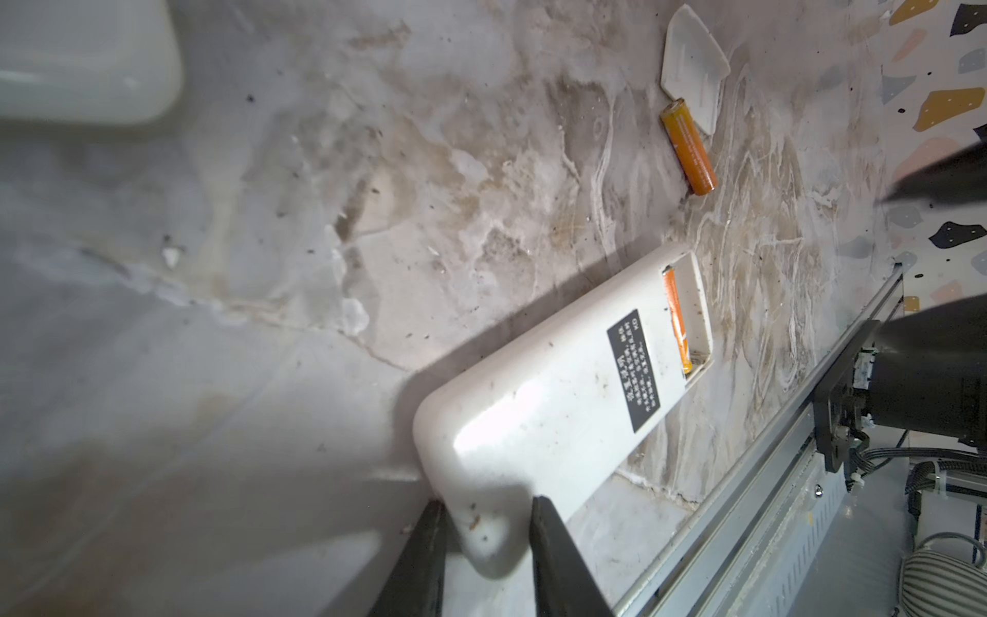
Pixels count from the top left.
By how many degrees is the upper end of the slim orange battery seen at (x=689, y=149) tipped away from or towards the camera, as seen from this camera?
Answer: 18° towards
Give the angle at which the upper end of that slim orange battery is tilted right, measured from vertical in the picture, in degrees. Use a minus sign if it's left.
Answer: -22
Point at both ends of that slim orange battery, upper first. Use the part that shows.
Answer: (x=671, y=103) and (x=707, y=193)
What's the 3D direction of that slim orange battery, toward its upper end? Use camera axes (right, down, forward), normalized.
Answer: [-0.59, -0.72, -0.35]
